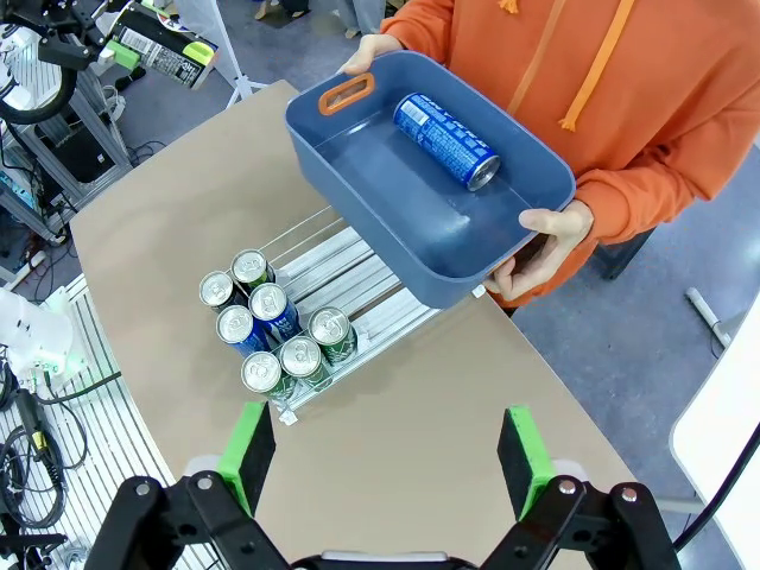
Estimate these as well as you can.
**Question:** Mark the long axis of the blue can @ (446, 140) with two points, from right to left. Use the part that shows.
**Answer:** (492, 178) and (398, 103)

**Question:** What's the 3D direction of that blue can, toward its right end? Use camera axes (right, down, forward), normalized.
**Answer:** [0.64, 0.70, -0.33]

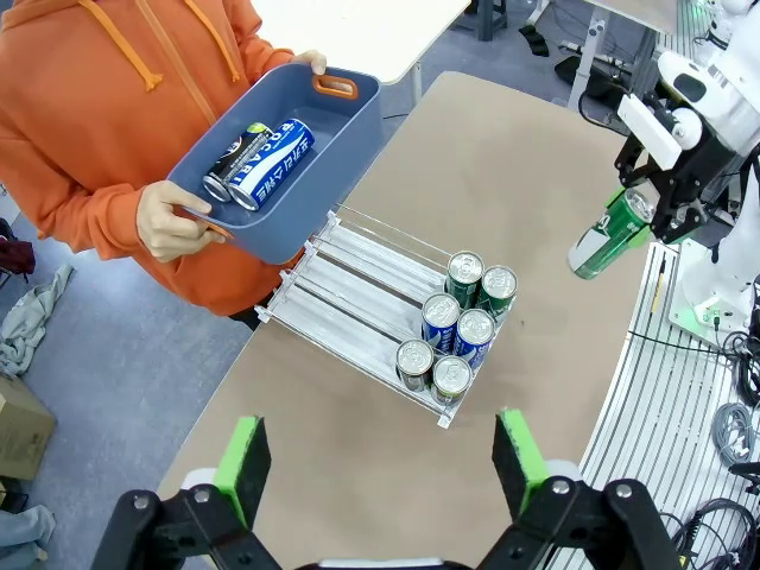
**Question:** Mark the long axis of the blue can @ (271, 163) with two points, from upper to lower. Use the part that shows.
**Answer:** (306, 125) and (238, 203)

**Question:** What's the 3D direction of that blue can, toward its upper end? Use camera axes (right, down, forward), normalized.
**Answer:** [0.50, -0.80, 0.33]

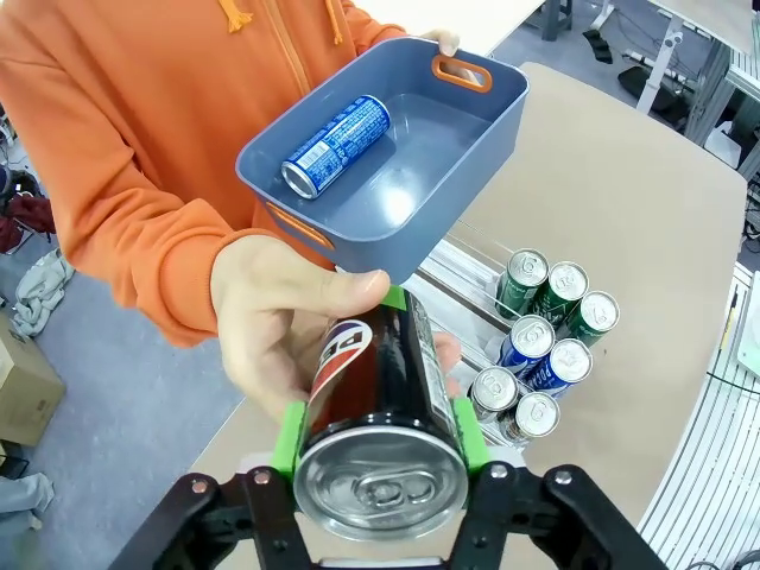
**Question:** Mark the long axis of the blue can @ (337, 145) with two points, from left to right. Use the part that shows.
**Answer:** (292, 187) and (383, 104)

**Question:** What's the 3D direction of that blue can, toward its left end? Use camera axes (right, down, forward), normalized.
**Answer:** [-0.61, 0.73, -0.30]

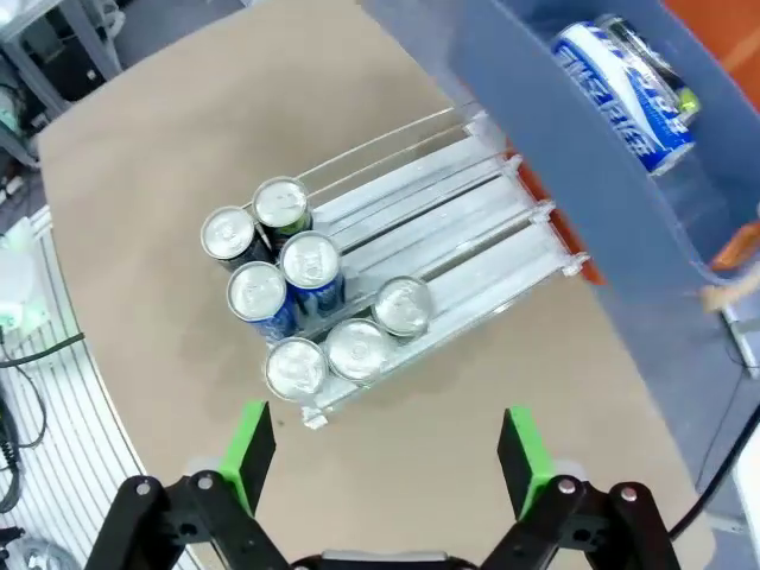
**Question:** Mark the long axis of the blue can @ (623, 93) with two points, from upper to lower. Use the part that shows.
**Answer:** (563, 29) and (677, 161)

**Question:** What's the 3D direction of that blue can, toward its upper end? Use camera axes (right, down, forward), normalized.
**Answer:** [-0.50, -0.84, 0.22]

